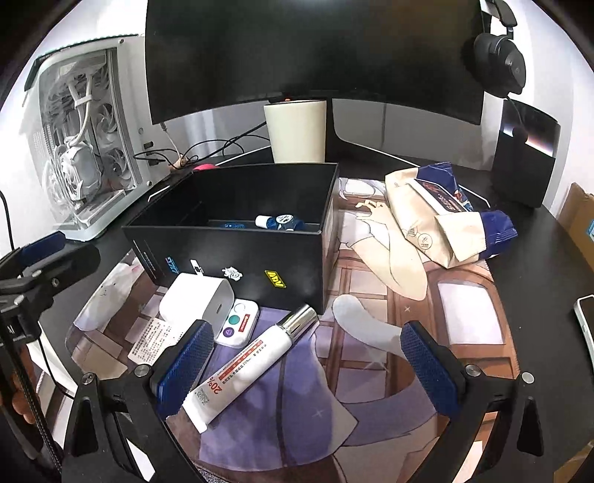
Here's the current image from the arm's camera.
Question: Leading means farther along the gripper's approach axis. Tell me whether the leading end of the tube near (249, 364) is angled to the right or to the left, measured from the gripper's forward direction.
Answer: right

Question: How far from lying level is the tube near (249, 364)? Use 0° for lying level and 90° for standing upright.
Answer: 4°

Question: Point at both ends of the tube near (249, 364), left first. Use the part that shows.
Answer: (186, 418) and (310, 306)

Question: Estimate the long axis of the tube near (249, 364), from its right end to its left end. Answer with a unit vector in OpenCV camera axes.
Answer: [-0.69, 0.53, -0.49]

